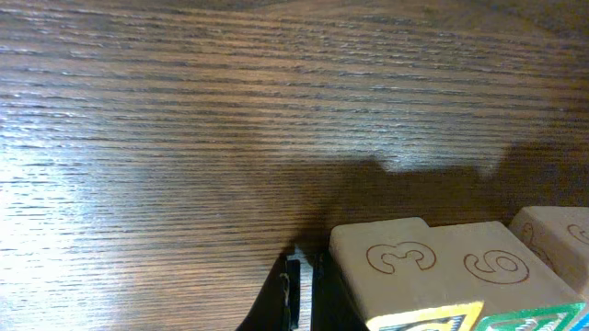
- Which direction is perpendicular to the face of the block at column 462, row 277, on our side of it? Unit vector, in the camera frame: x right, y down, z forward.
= x=0.10, y=-0.83, z=-0.55
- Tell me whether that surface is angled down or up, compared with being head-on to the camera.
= Up
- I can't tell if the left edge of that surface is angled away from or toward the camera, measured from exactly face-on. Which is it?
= Toward the camera
